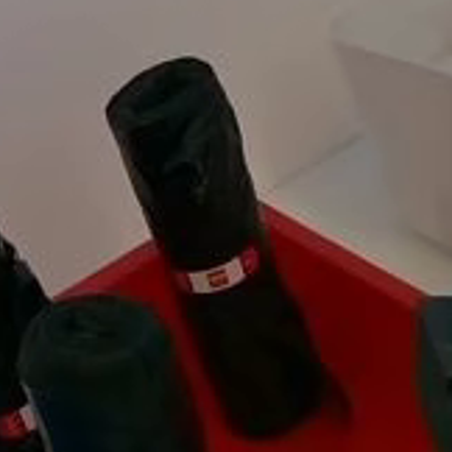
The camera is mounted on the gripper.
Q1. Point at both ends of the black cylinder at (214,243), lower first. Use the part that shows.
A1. (288,429) and (145,70)

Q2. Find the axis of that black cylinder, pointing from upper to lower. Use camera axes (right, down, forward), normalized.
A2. (0.30, 0.77, 0.57)

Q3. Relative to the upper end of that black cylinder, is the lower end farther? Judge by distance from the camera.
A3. Yes

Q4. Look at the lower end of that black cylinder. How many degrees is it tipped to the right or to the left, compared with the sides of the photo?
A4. 22 deg to the right

